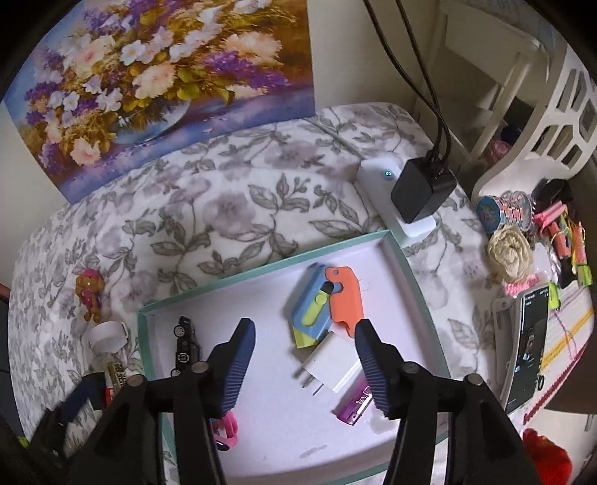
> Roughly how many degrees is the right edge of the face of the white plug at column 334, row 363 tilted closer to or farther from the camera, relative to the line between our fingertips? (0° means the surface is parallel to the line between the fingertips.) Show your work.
Normal (right, down, forward): x=-0.05, y=-0.42, z=-0.91
Line between the fingertips: x=1.00, y=0.00, z=-0.01
Result: closer by 2°
